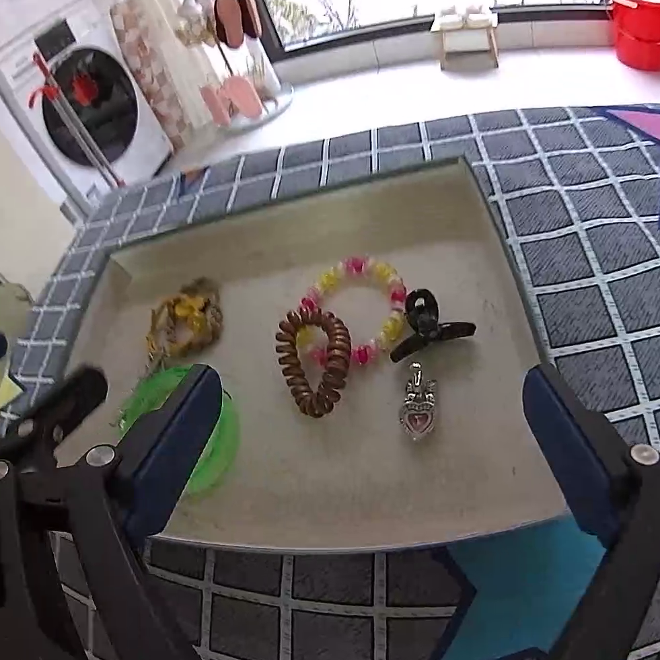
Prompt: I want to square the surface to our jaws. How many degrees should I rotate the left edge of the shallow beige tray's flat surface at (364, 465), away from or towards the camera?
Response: Turn it towards the camera by 14 deg.

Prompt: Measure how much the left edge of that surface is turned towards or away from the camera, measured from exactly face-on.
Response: Away from the camera by 14 deg.

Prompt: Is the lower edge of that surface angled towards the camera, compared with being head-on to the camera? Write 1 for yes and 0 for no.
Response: 1

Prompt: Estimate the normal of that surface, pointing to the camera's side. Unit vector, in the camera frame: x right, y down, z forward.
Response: x=-0.31, y=-0.50, z=-0.81

